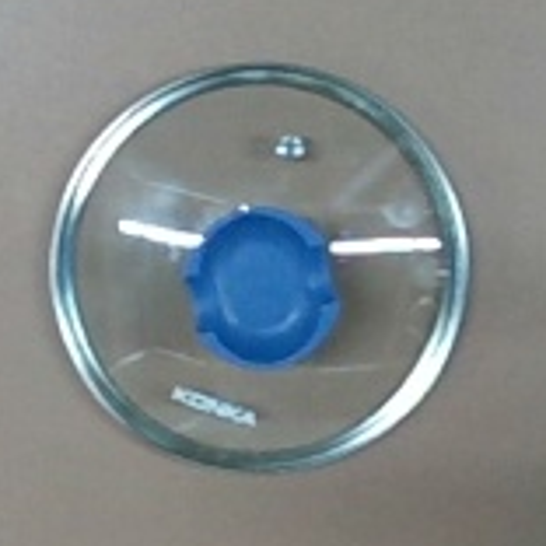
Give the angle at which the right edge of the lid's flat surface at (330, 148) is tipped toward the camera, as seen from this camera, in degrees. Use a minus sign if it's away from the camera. -5
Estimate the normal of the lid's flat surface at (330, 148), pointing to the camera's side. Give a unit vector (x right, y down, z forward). x=0.05, y=0.11, z=-0.99
